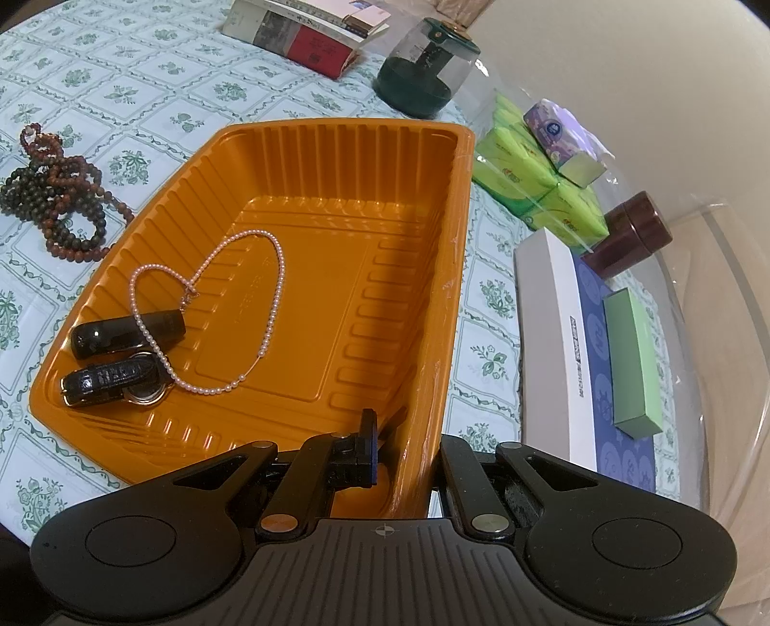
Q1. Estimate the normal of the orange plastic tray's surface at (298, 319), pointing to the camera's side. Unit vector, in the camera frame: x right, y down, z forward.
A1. [-0.02, -0.56, -0.83]

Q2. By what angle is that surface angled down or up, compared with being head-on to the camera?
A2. 34 deg up

